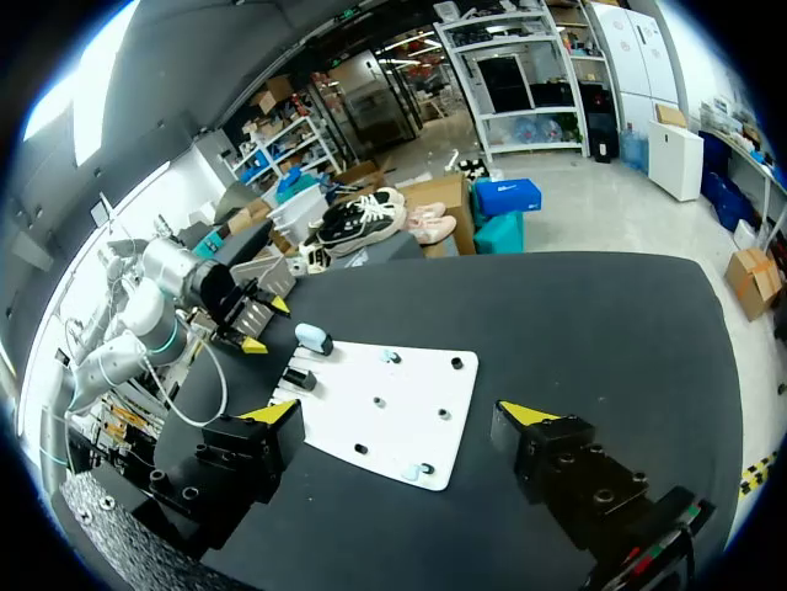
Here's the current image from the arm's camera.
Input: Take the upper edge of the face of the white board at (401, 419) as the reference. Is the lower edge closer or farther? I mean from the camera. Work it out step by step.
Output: Normal (right, down, forward): [-0.41, -0.66, -0.63]
Result: Closer.
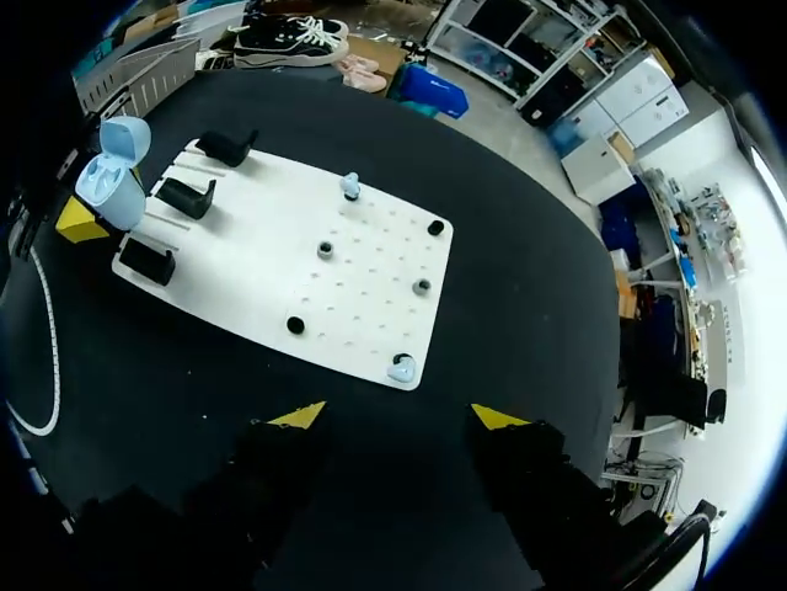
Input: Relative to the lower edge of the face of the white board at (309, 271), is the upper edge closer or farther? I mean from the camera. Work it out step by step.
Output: Normal (right, down, forward): [0.31, -0.26, -0.92]
Result: Farther.
